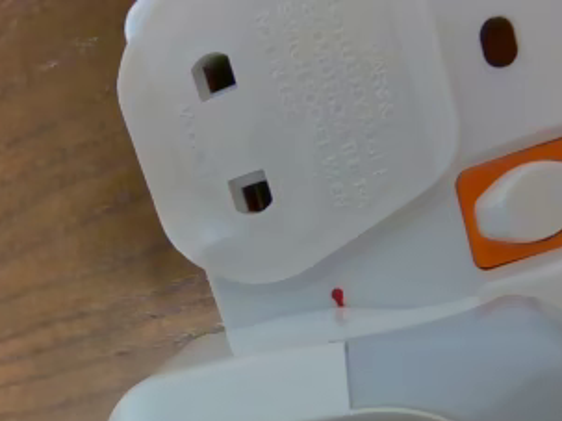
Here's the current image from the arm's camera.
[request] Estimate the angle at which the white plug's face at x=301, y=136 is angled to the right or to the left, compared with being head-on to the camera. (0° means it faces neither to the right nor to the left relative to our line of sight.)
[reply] 10° left
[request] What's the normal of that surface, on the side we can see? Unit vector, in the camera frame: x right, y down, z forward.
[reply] (-0.21, 0.06, -0.98)
